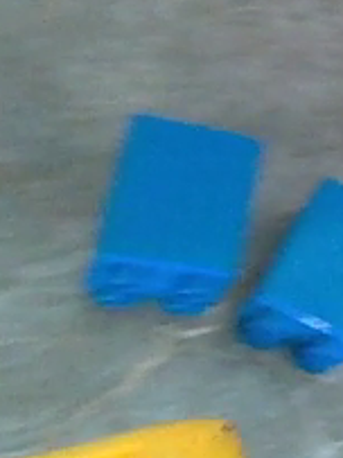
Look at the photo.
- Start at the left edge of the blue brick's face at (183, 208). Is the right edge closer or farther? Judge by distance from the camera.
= Farther.
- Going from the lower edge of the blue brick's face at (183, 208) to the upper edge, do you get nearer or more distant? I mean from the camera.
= More distant.
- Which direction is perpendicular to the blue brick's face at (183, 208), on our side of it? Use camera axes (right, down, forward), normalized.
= [0.12, -0.30, -0.95]
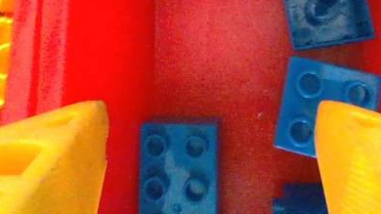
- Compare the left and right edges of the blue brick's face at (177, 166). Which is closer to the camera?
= Right.
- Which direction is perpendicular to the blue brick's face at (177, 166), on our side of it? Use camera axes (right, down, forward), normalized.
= [-0.23, 0.06, -0.97]
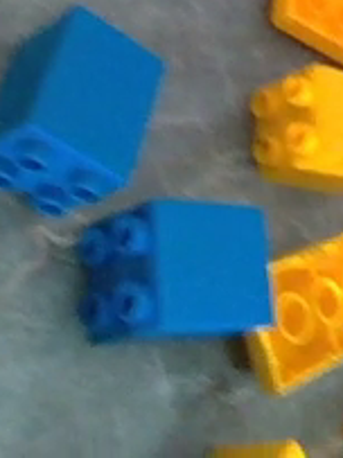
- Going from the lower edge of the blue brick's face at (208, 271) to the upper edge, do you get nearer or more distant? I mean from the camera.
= More distant.
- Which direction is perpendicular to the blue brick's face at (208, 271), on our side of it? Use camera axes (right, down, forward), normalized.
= [0.60, -0.17, -0.78]
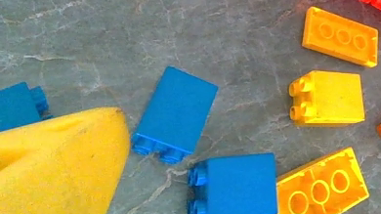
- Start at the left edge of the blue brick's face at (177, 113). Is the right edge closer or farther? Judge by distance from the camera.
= Farther.
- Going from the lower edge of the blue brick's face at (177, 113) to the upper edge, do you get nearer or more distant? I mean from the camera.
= More distant.
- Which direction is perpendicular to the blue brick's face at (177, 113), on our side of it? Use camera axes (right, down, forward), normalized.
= [0.21, -0.18, -0.96]
